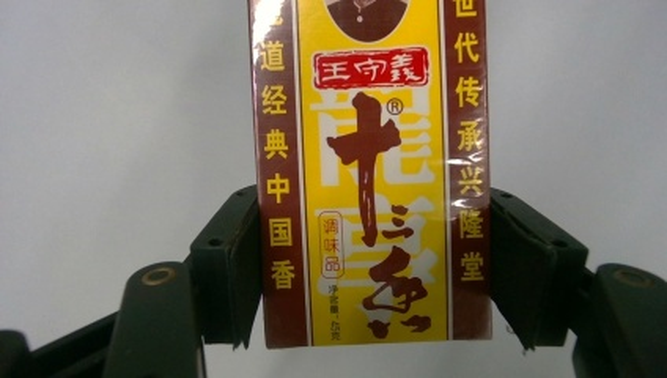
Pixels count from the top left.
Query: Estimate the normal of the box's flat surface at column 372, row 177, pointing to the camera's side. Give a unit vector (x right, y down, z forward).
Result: x=-0.01, y=0.05, z=-1.00
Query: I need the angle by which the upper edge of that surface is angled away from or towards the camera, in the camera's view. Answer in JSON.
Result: {"direction": "towards", "degrees": 1}
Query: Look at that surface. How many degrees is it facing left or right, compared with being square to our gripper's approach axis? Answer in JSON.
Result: {"direction": "none", "degrees": 0}
